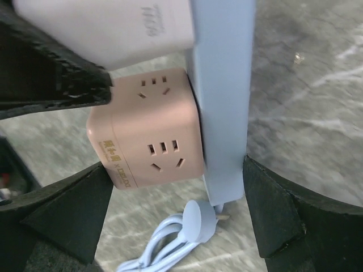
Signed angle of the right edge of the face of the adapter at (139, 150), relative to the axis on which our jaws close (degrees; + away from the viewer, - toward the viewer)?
6
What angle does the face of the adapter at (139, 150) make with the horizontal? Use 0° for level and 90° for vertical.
46°
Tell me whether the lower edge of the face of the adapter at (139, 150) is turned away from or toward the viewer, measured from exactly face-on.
away from the viewer
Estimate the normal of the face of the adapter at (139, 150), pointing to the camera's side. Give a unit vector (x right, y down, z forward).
x=0.08, y=0.65, z=-0.76
